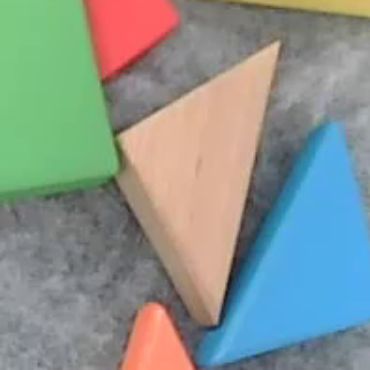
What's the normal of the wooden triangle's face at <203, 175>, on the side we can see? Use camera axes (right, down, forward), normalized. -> x=0.44, y=-0.19, z=-0.88
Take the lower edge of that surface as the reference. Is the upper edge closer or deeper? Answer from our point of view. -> Deeper
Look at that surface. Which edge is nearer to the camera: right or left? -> The left edge
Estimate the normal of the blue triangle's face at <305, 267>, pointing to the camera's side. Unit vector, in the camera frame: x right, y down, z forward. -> x=0.42, y=-0.21, z=-0.88
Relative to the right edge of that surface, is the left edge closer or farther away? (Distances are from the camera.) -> Closer
